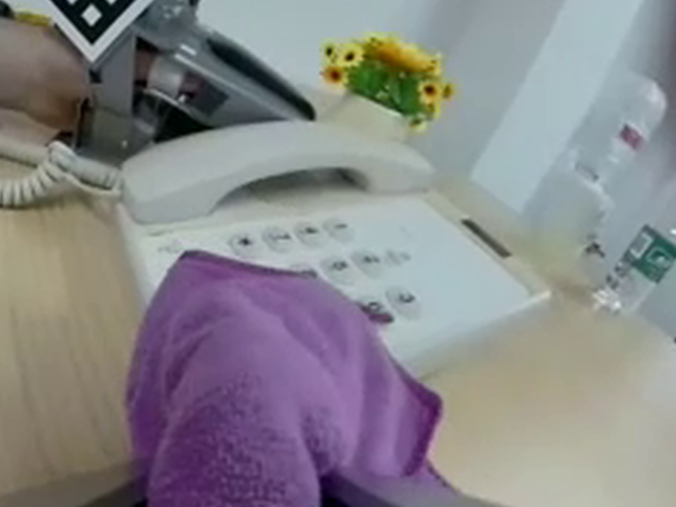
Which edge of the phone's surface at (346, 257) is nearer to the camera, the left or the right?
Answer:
left
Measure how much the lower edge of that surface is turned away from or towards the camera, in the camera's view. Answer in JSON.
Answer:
{"direction": "towards", "degrees": 50}
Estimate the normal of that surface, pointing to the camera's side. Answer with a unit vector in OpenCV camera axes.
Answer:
(0.26, -0.74, -0.62)
